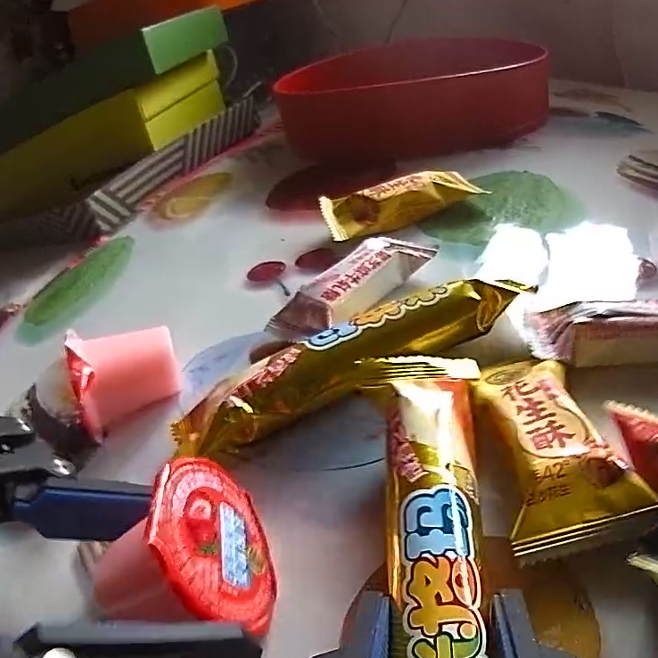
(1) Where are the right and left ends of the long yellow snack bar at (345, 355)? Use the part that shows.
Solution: (522, 278) and (174, 443)
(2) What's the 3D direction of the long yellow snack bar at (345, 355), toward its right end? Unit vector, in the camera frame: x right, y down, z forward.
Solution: [0.90, -0.41, 0.16]
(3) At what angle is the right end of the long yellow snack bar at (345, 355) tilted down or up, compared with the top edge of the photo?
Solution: up by 25°
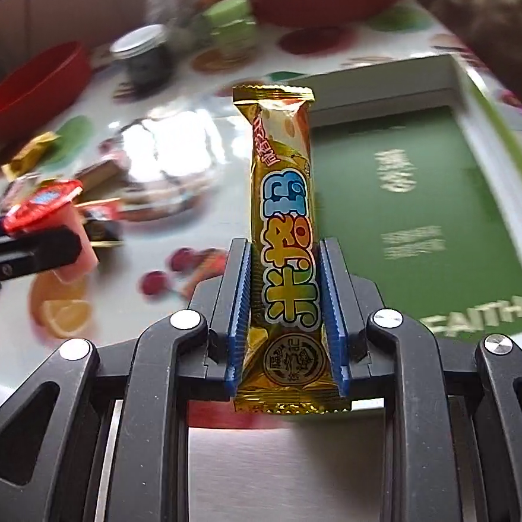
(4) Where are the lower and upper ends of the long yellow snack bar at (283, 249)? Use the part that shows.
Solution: (290, 414) and (277, 82)
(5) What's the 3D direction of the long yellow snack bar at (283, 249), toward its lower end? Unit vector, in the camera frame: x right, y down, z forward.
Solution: [0.01, 0.95, -0.31]
